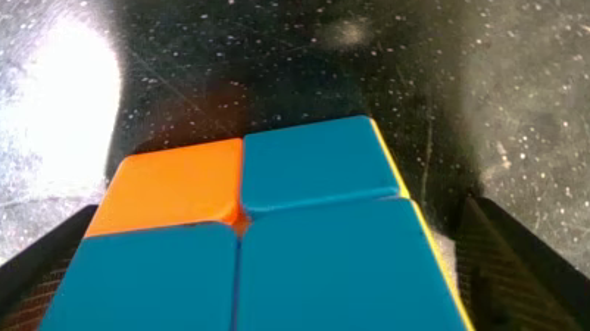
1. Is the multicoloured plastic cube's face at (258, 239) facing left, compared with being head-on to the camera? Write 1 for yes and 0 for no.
1
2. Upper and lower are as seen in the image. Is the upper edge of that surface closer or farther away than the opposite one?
Farther away
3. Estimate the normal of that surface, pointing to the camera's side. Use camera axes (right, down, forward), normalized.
x=-0.13, y=-0.81, z=-0.58
